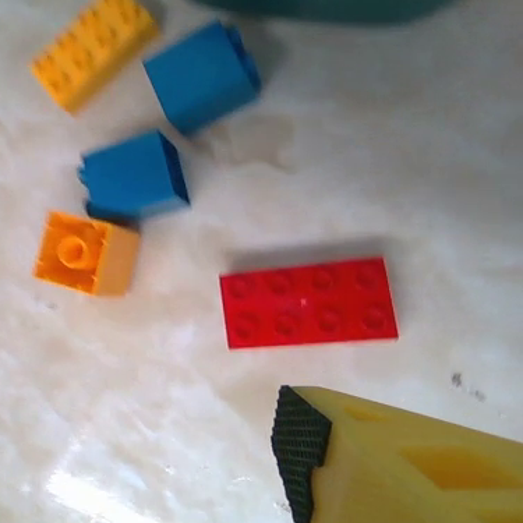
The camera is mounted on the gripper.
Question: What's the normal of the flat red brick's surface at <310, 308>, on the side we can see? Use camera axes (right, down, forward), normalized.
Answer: (-0.12, -0.09, -0.99)

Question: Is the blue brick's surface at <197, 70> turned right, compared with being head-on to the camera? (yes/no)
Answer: no

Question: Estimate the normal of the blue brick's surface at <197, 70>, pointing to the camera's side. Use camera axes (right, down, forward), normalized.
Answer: (-0.11, -0.05, -0.99)

